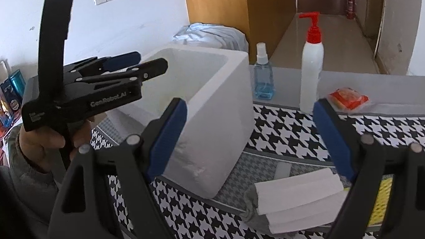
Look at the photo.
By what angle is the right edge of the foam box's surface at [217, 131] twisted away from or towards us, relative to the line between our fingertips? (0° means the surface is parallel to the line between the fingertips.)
away by 66 deg
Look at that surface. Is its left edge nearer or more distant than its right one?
nearer
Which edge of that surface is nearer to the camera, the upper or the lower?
upper
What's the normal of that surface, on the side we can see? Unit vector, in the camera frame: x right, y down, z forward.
[0.83, 0.26, -0.49]
